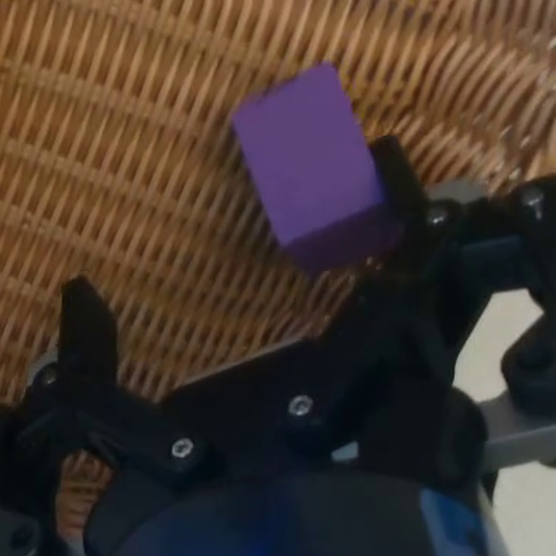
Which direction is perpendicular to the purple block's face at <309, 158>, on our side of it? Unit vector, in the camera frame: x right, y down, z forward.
[-0.21, -0.14, -0.97]

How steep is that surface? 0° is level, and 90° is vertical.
42°

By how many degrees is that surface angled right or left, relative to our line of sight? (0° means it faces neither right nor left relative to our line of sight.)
11° left

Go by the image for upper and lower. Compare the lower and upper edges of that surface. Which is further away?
The upper edge

